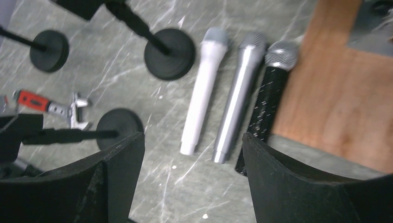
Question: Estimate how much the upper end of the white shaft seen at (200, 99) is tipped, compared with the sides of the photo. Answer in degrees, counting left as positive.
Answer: -15

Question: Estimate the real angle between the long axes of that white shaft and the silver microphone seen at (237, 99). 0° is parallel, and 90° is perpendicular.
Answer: 2°

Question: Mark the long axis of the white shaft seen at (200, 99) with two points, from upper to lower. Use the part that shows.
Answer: (215, 42) and (185, 154)

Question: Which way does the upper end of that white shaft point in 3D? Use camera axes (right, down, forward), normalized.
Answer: [0.26, -0.97, -0.05]

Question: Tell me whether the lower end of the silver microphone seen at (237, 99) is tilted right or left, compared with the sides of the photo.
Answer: Left

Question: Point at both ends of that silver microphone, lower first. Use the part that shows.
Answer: (217, 163) and (257, 32)

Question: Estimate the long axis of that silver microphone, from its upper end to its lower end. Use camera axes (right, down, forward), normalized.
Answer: [-0.29, 0.96, 0.06]

